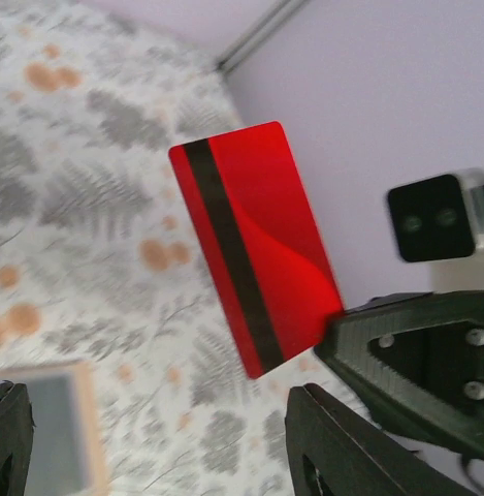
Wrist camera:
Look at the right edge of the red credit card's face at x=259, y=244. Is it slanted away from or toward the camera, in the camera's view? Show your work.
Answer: Normal (right, down, forward): (0.49, -0.11, -0.87)
Result: away
